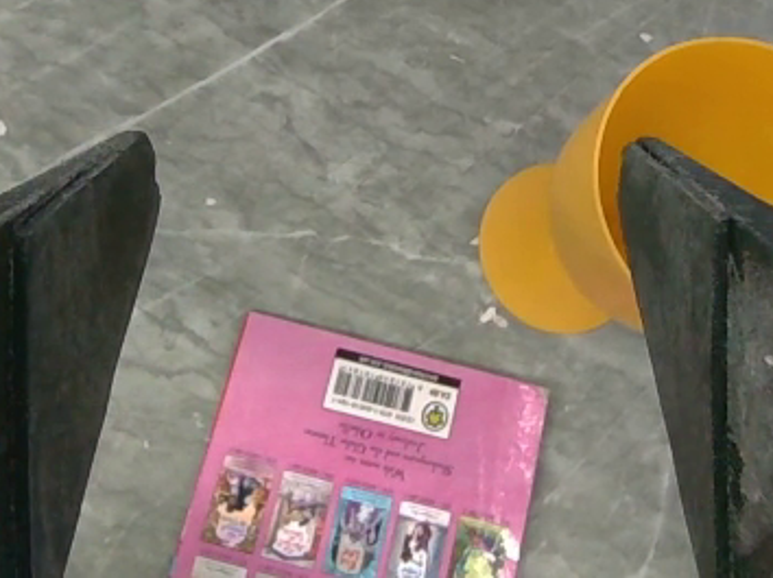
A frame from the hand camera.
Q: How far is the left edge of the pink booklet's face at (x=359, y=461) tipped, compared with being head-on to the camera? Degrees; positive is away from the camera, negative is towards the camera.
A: -2
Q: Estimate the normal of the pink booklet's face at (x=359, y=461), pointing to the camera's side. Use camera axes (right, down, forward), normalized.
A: (0.06, -0.07, -1.00)
